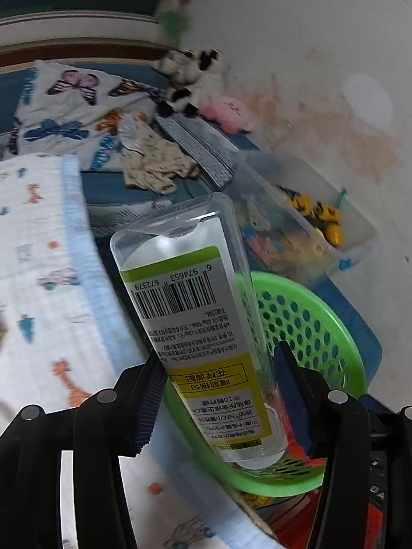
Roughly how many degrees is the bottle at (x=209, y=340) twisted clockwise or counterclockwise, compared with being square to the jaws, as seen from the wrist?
CCW by 18 degrees
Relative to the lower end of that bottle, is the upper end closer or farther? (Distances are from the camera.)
closer
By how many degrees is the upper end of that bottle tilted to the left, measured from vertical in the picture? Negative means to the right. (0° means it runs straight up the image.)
21
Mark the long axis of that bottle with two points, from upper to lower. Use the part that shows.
(x=163, y=208) and (x=261, y=469)
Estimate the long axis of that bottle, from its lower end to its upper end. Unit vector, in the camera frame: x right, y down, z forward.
x=-0.31, y=-0.92, z=-0.22
